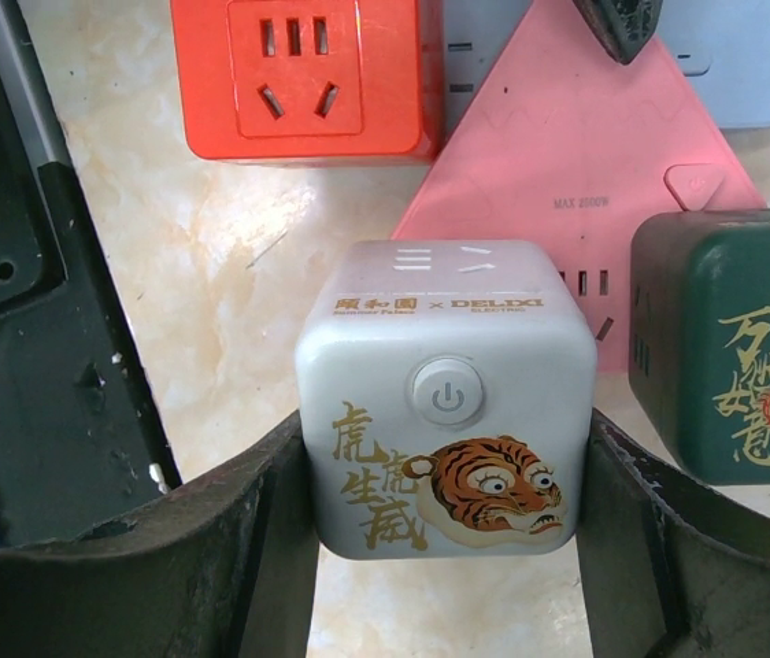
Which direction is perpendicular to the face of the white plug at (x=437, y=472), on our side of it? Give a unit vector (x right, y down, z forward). [-0.11, 0.29, -0.95]
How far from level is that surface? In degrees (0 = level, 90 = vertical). 24°
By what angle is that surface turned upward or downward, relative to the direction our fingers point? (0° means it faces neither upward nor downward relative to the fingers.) 32° up
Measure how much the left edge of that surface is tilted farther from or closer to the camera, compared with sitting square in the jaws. 1° closer
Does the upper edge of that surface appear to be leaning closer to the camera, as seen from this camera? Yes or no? yes
